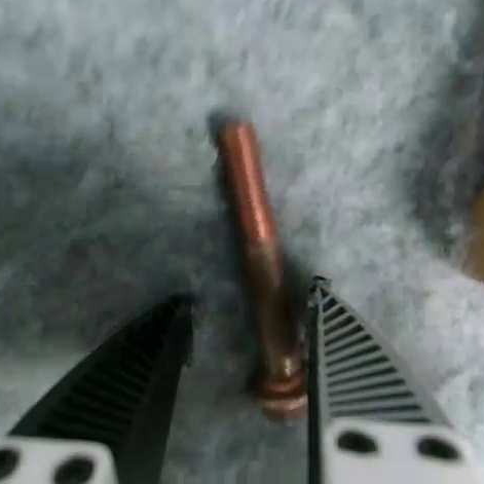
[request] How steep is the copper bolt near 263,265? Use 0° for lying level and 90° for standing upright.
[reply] 1 degree
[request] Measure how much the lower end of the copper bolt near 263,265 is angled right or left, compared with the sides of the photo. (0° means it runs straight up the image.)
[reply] Right by 11 degrees
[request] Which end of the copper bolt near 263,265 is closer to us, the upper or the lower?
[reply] Upper
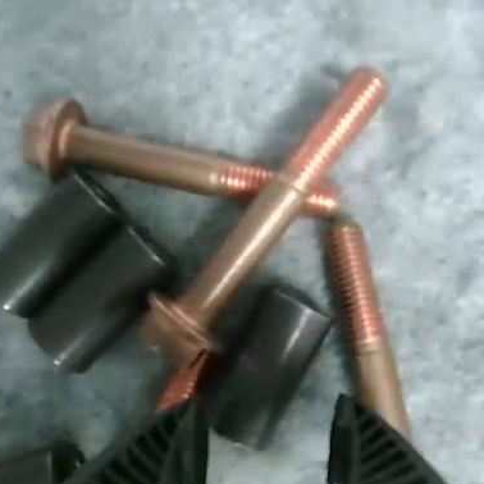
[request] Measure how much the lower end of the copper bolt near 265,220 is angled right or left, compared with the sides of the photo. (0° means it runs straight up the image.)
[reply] Left by 37 degrees
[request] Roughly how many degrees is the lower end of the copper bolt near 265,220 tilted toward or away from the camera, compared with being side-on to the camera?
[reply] Toward by 7 degrees
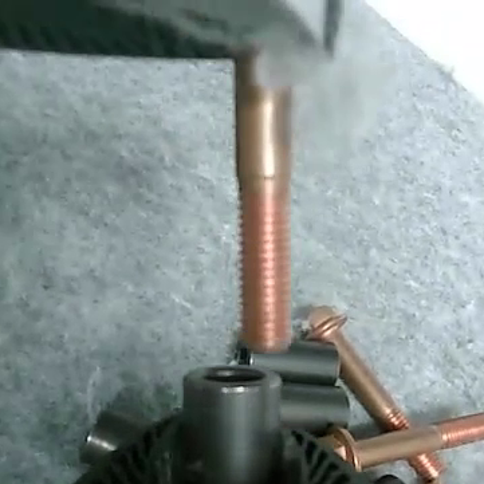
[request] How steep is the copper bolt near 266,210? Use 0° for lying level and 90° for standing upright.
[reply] 52 degrees
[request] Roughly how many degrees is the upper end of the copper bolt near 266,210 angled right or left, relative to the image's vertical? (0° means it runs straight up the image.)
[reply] 0 degrees
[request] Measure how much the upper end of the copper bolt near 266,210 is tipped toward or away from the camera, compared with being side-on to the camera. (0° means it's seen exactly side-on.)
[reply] Toward by 11 degrees
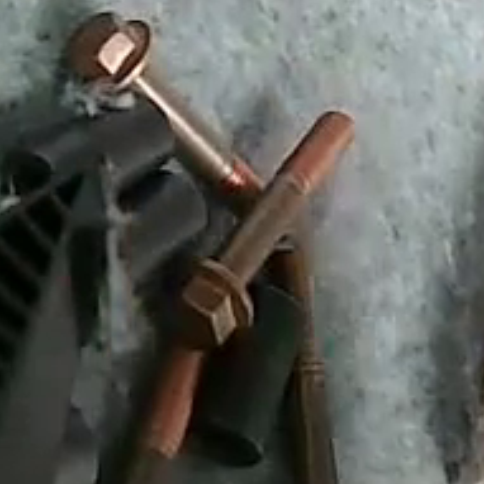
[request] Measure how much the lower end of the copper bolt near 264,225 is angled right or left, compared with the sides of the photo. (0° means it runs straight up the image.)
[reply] Left by 35 degrees
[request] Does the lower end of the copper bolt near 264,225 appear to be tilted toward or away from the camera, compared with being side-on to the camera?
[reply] Toward
